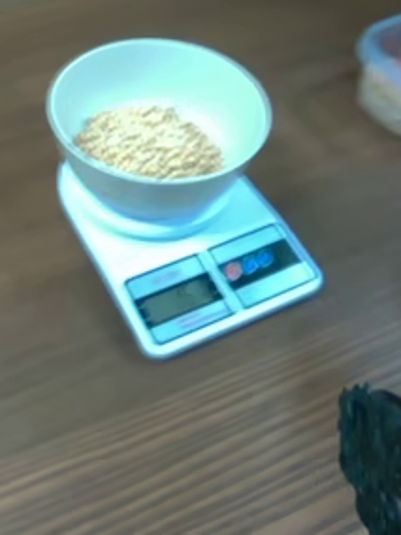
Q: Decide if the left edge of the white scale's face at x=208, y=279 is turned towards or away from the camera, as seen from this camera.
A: Towards the camera
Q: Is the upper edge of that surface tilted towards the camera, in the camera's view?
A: Nope
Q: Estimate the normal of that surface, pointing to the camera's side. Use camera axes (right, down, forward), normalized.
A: (0.21, -0.47, -0.86)
